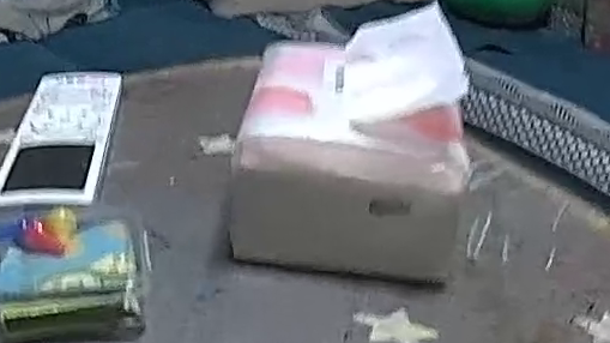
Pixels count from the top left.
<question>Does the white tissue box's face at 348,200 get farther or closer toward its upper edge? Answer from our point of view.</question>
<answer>Closer</answer>
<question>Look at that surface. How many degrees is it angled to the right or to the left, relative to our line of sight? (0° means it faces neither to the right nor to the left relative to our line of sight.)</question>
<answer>0°</answer>
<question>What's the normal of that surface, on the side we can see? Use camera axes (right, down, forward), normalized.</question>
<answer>(-0.04, 0.34, -0.94)</answer>
